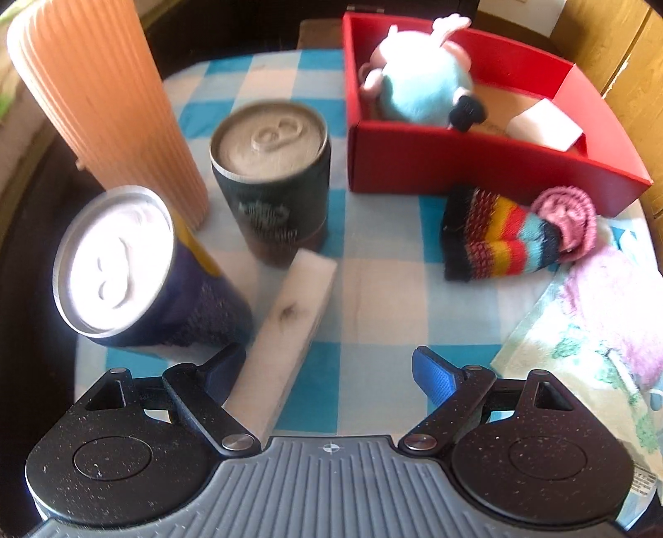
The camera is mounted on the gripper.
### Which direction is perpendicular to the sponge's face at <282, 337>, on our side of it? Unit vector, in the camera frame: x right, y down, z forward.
(0.05, -0.34, -0.94)

